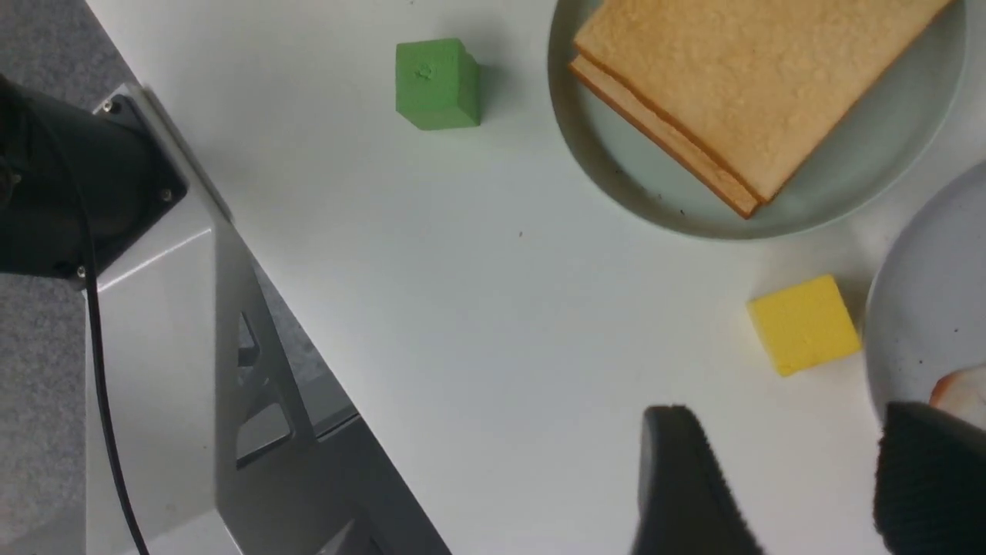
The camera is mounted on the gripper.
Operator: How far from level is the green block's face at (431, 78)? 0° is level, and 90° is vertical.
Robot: 1 deg
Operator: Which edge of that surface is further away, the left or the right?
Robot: The left edge
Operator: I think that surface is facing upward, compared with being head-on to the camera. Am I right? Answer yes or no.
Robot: Yes
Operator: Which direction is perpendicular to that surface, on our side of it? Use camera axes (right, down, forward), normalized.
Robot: x=-0.28, y=-0.08, z=-0.96
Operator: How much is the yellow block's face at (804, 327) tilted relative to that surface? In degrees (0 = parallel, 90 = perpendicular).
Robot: 1 deg
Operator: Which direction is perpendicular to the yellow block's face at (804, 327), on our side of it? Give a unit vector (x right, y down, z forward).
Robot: x=-0.29, y=-0.07, z=-0.95
